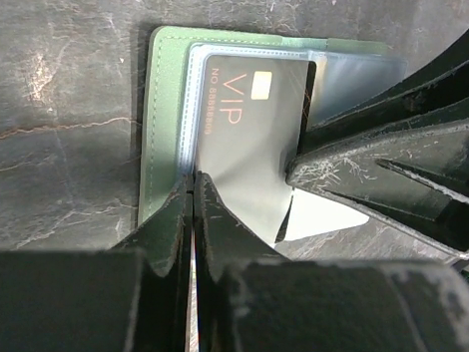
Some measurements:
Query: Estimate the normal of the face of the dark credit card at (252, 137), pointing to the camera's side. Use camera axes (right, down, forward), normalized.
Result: [0.57, 0.38, -0.73]
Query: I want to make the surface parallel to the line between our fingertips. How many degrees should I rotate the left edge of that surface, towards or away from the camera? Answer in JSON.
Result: {"turn": "away", "degrees": 30}
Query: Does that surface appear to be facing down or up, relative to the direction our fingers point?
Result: Up
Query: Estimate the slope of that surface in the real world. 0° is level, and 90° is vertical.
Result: 8°
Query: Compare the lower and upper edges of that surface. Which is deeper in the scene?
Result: Lower
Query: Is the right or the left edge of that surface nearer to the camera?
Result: Left
